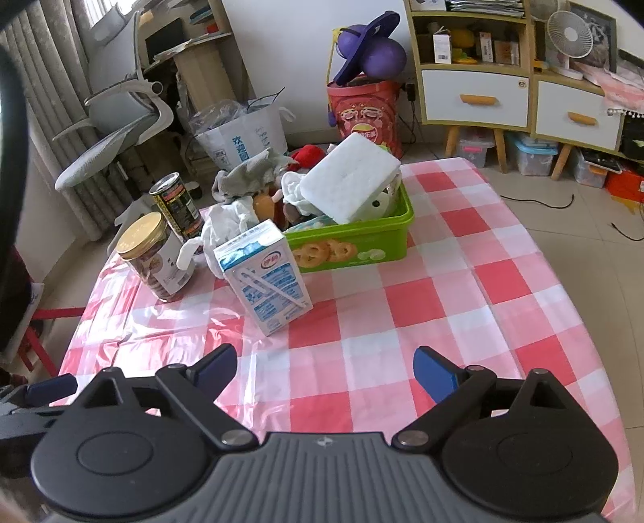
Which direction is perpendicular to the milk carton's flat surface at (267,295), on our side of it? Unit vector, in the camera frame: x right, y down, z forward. (0.51, 0.51, -0.70)
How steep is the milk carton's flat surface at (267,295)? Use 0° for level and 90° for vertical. 89 degrees
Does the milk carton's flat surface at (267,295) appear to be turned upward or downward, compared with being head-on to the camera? Downward
